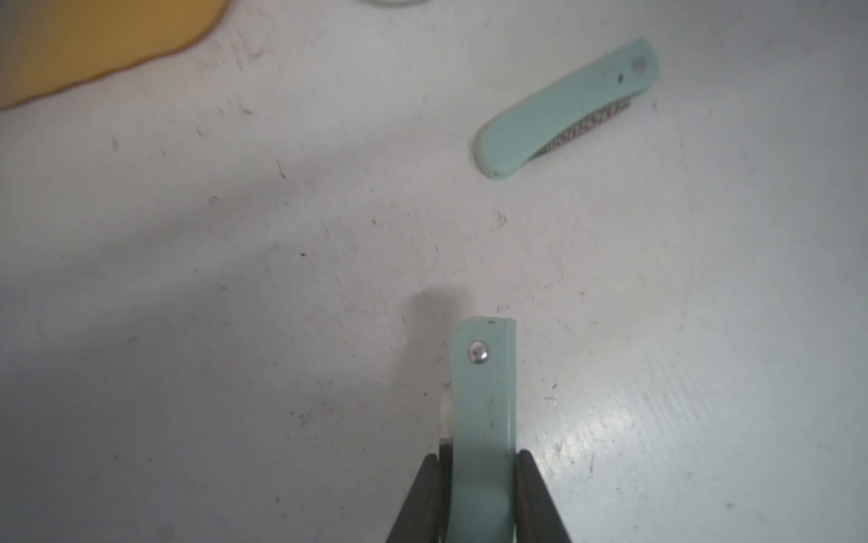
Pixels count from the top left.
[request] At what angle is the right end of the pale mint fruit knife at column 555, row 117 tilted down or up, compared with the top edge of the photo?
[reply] Up by 29°
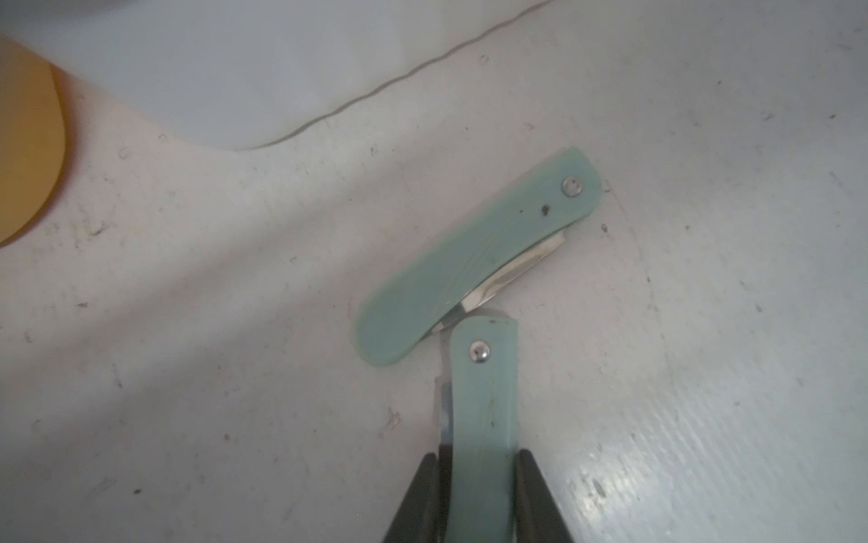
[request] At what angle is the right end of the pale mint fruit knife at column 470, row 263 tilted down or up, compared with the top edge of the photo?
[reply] Up by 38°
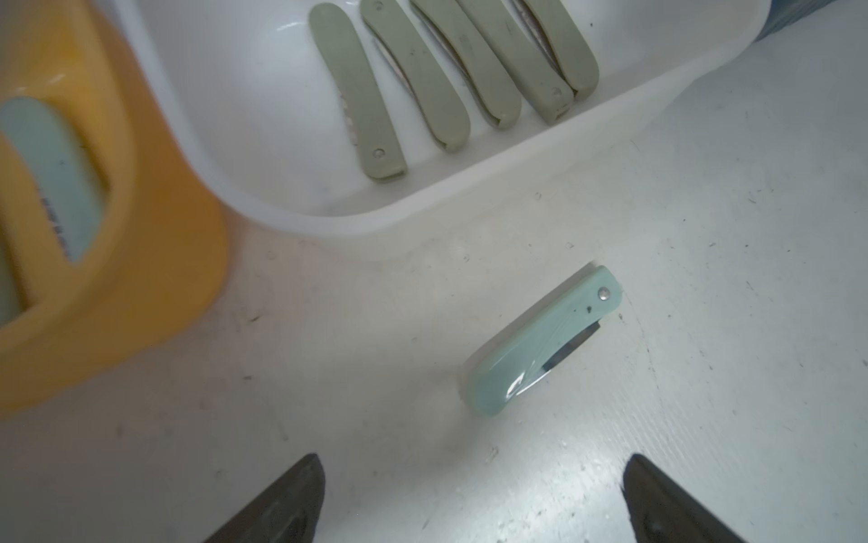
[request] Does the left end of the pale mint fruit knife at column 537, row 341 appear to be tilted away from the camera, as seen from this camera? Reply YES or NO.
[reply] NO
